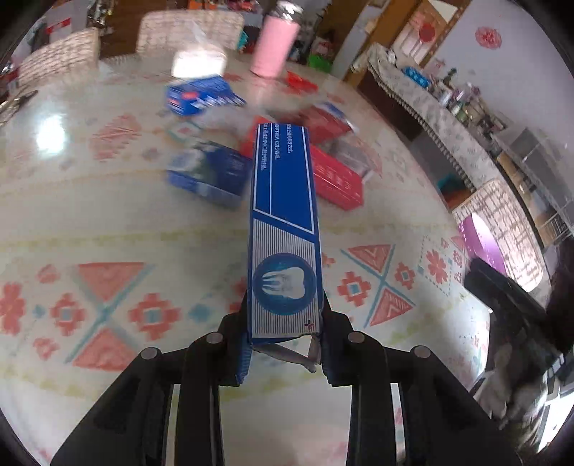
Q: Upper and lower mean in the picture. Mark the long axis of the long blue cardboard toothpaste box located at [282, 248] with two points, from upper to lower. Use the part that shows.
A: [281, 122] and [284, 374]
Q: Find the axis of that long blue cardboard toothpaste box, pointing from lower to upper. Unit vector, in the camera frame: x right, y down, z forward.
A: [-0.02, -0.93, 0.37]
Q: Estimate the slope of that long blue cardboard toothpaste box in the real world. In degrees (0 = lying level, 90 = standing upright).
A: 10 deg.
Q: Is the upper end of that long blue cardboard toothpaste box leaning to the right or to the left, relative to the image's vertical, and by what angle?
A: To the left by 1 deg.
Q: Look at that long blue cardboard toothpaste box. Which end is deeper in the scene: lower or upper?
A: The upper end.
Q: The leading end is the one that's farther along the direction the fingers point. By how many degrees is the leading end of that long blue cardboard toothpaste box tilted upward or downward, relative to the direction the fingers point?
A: Upward by 55 deg.
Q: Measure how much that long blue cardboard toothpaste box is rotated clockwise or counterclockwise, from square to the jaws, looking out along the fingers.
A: Counterclockwise by 1 deg.
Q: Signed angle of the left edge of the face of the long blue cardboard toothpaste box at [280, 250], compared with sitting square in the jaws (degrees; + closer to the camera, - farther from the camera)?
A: 2
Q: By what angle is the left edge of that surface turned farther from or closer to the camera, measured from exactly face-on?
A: Closer to the camera by 2 deg.
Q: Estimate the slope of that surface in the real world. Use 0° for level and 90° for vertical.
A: 19 deg.
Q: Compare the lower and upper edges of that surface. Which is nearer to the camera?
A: The lower edge.
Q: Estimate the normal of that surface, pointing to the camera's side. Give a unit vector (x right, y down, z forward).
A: [0.06, -0.38, -0.93]
